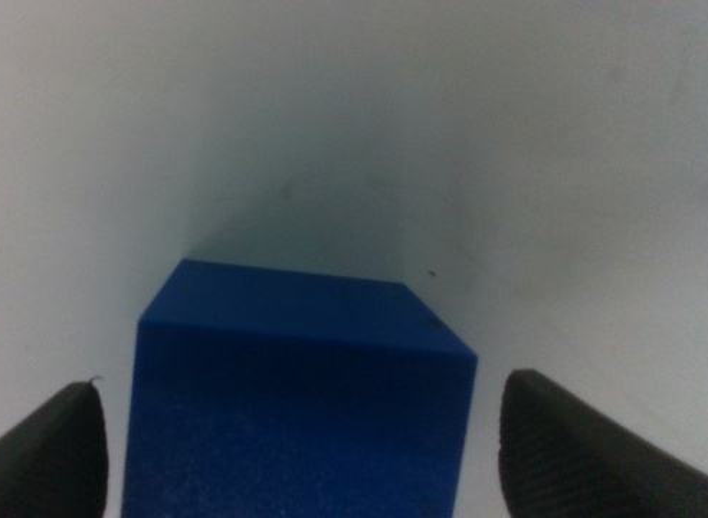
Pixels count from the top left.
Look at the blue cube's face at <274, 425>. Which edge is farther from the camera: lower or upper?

lower

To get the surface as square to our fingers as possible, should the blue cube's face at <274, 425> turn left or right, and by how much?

turn it left by 1°

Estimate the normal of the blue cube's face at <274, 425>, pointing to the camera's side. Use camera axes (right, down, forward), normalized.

x=0.12, y=0.16, z=-0.98

